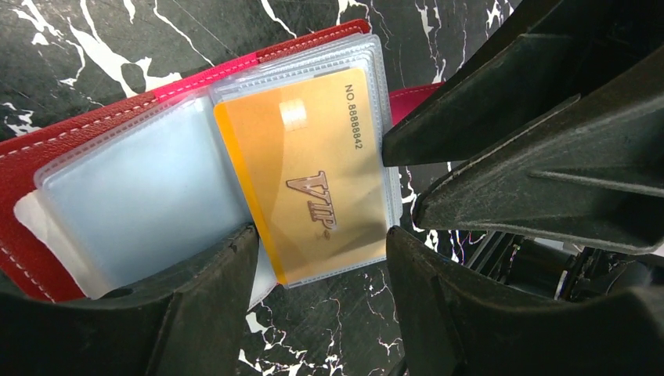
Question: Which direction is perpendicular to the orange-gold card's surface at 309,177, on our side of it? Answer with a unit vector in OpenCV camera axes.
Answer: x=0.26, y=0.41, z=-0.87

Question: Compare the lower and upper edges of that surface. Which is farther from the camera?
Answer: lower

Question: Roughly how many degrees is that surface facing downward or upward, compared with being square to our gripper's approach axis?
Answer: up by 25°

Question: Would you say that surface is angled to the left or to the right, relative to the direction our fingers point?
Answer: right

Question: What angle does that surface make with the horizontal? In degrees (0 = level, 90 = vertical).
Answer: 28°

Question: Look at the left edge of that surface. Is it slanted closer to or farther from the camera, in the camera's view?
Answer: closer

